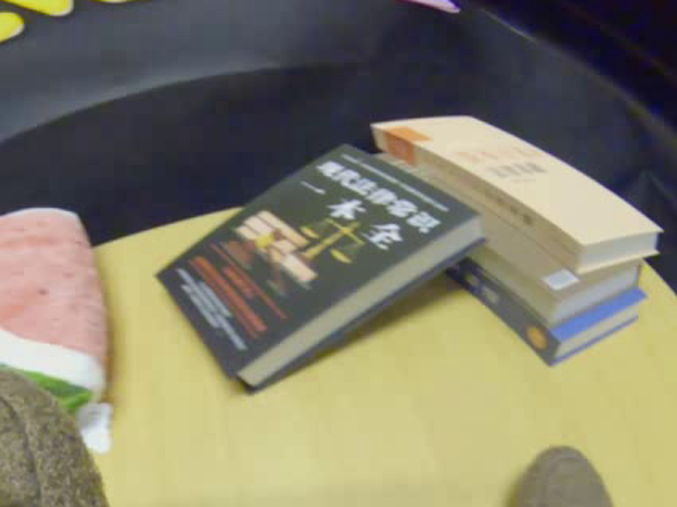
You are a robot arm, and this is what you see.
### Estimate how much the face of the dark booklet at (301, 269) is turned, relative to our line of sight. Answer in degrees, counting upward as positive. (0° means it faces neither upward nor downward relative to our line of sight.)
37

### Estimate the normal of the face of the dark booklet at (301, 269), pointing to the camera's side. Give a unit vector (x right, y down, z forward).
x=-0.34, y=-0.59, z=-0.73

